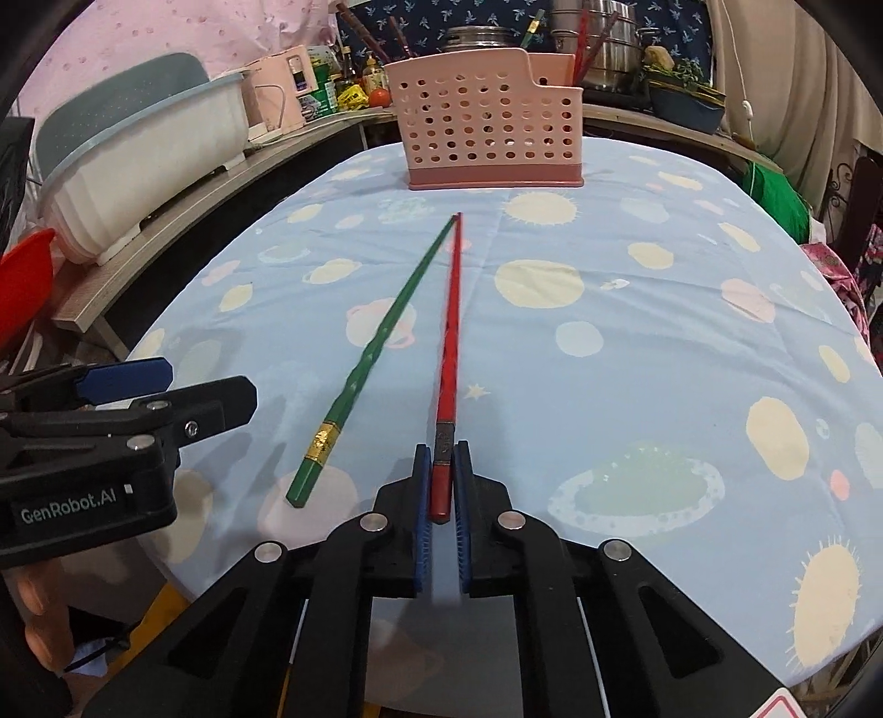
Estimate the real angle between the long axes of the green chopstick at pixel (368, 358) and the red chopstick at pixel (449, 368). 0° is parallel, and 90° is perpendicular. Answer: 13 degrees
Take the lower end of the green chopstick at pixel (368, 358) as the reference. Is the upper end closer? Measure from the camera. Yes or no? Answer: no
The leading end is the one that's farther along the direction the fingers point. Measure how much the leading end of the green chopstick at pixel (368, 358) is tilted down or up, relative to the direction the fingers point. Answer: up by 36 degrees
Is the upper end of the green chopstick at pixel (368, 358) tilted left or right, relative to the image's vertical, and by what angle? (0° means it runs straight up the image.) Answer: right by 29 degrees
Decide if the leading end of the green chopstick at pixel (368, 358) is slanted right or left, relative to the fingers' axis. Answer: right
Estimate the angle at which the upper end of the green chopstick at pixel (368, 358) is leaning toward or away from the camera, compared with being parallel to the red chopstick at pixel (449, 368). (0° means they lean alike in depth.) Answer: toward the camera by 8 degrees
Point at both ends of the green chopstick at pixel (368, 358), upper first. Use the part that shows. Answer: (455, 215) and (292, 506)
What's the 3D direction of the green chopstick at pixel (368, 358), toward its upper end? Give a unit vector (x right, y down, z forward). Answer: [0.29, -0.72, 0.63]
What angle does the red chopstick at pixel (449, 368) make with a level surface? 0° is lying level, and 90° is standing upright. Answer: 2 degrees
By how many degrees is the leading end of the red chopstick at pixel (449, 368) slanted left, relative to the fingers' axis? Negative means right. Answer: -4
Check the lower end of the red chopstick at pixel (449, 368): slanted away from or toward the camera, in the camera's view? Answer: toward the camera
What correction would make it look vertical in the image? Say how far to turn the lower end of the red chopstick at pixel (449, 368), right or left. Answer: turn it right by 4 degrees
